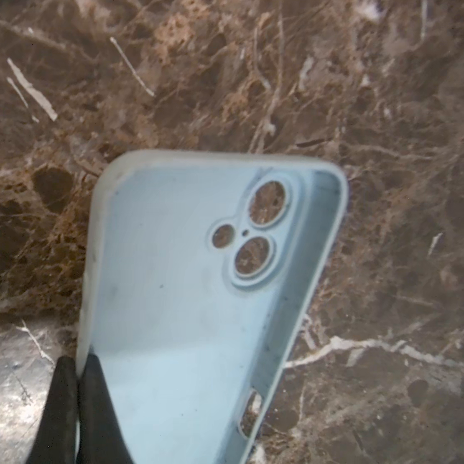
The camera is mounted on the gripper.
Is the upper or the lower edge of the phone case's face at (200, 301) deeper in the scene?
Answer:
lower
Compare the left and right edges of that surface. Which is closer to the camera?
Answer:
left
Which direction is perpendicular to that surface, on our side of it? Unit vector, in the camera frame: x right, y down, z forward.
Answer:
(0.69, 0.16, -0.71)
